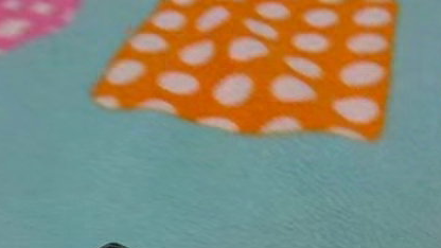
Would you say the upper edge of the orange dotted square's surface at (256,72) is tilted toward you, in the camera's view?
Nope.
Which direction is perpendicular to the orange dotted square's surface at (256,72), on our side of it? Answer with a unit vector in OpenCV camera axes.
[-0.05, -0.81, -0.58]
